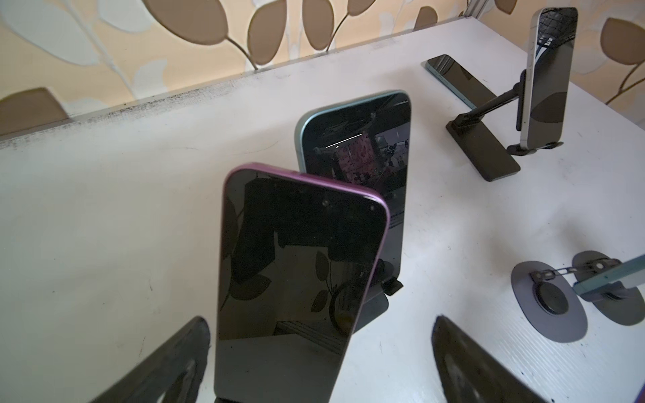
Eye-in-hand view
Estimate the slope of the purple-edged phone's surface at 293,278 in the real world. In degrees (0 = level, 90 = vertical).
51 degrees
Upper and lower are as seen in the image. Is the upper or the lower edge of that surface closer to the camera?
upper
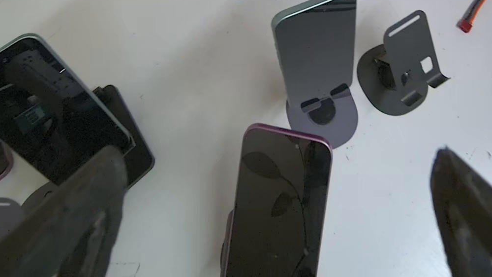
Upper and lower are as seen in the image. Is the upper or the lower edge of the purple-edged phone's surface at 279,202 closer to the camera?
upper
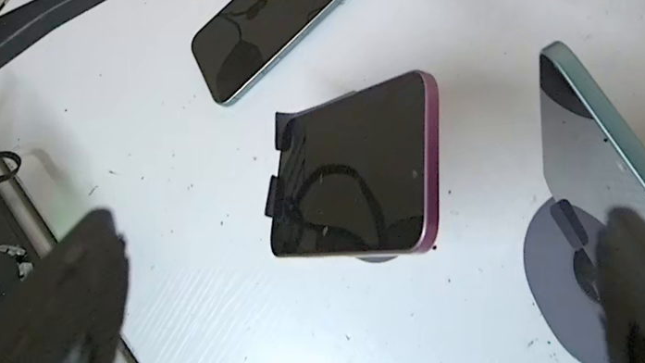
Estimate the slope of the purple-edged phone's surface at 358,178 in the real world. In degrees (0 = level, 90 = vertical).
34 degrees
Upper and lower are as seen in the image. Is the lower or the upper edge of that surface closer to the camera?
lower
